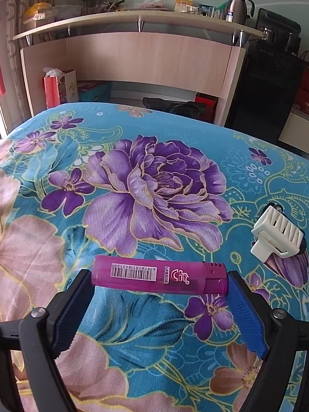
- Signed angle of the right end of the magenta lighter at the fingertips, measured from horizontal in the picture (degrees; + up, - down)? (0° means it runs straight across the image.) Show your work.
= Ends: right (227,280); left (91,270)
Result: -4
